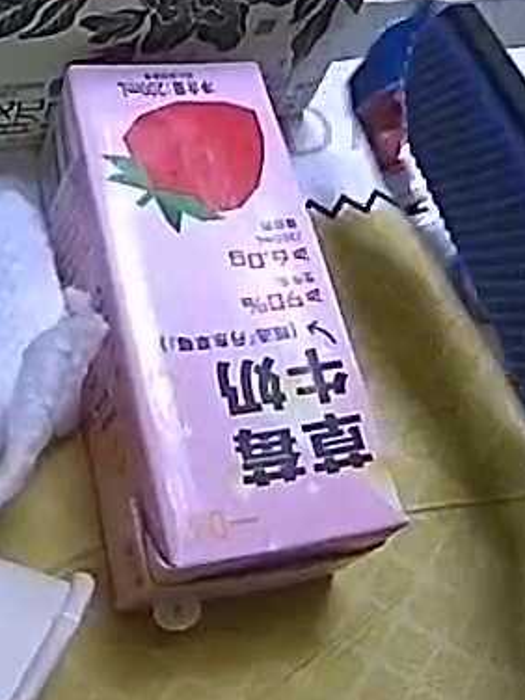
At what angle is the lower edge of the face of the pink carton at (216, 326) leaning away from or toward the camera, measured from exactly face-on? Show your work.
Normal (right, down, forward): (0.32, -0.43, -0.84)
Result: 28° toward
